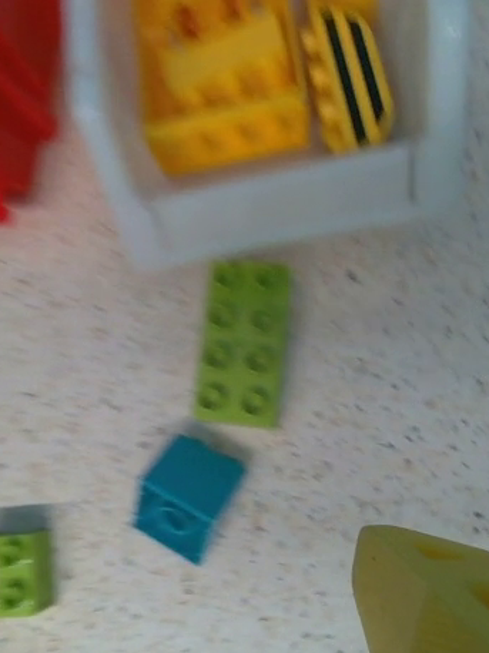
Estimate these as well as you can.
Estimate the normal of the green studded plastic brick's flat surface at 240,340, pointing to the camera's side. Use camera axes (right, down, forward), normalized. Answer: (-0.17, -0.20, -0.96)
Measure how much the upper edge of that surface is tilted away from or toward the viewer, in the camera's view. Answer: 11 degrees away from the viewer
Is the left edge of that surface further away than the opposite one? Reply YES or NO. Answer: YES
